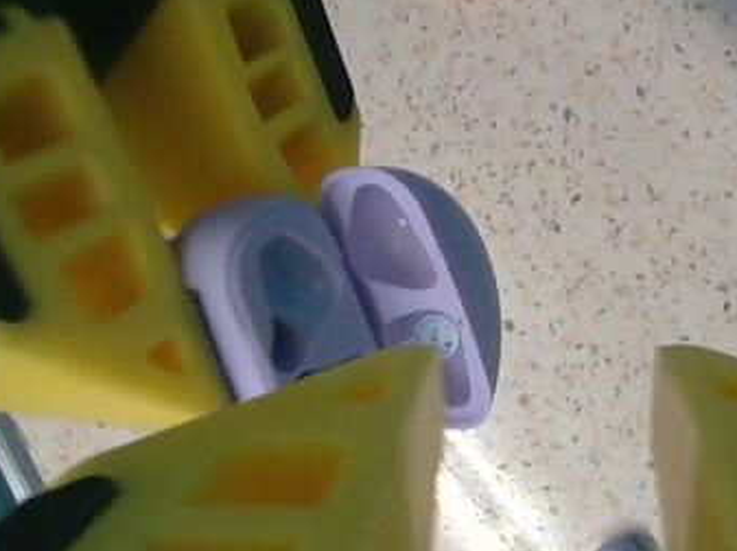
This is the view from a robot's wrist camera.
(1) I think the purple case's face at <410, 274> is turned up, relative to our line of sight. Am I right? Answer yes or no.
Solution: no
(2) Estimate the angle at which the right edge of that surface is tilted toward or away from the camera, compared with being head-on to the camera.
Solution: 34 degrees toward the camera
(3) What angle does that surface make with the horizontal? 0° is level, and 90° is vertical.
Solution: 23 degrees
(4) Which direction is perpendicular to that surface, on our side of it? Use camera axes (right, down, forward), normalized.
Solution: (-0.56, 0.37, -0.74)
